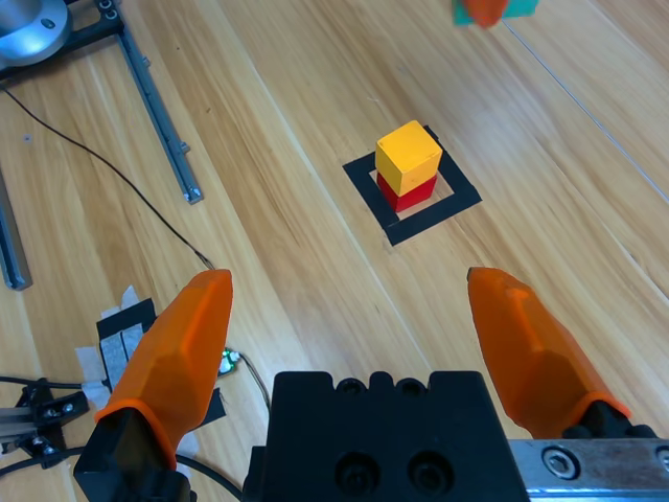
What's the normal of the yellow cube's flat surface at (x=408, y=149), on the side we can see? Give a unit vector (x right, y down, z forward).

[-0.08, -0.32, -0.94]

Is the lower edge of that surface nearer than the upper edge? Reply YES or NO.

YES

